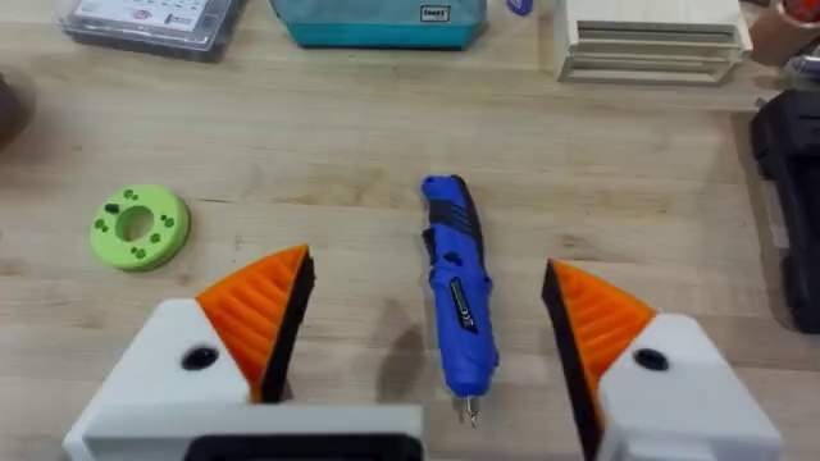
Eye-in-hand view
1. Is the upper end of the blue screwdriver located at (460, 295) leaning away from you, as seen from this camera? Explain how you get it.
Ends: upper (445, 174); lower (478, 426)
Axis, lower to upper (right, down, forward): (-0.08, -0.91, 0.40)
Result: yes
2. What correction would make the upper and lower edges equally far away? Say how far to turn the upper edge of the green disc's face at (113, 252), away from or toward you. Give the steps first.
Normal (right, down, forward): (-0.03, -0.34, -0.94)
Result: turn it 21 degrees toward me
